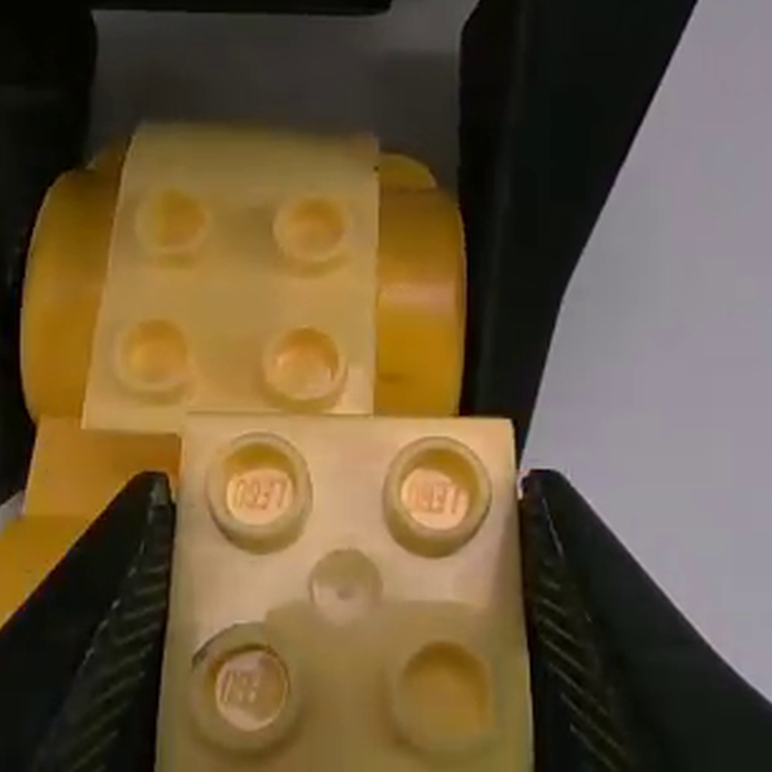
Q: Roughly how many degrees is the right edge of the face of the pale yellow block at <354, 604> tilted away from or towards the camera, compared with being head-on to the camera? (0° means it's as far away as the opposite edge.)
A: Away from the camera by 1°.
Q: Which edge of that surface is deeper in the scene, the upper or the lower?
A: The upper edge.
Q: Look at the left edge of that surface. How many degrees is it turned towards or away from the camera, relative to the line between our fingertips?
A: 0°.
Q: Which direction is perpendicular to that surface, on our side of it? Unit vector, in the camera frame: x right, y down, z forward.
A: x=0.05, y=-0.35, z=-0.94
